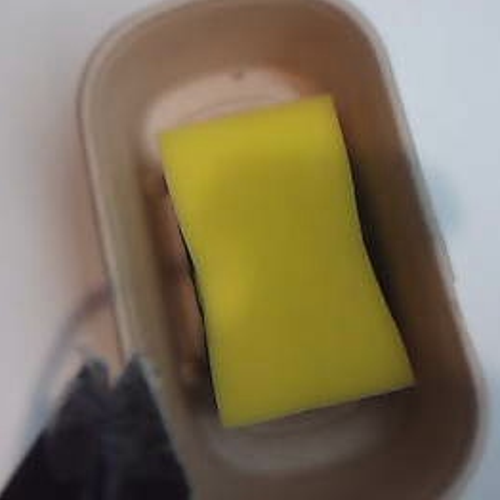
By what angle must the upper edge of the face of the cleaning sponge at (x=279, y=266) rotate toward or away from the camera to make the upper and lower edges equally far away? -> Turn it 3 deg toward the camera.
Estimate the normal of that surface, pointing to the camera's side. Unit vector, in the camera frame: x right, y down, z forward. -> x=-0.01, y=-0.07, z=-1.00
